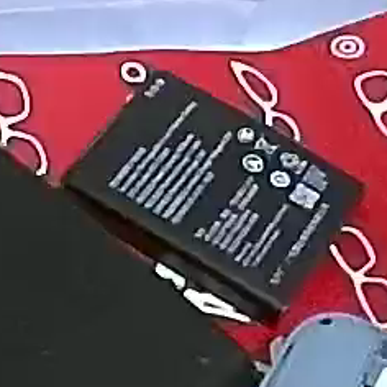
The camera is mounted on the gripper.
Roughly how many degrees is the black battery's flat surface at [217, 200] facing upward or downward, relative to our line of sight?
Up by 38 degrees.
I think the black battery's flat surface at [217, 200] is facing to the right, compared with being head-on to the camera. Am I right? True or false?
True.
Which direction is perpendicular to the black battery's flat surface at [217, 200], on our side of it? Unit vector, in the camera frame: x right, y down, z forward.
[0.15, -0.61, -0.78]
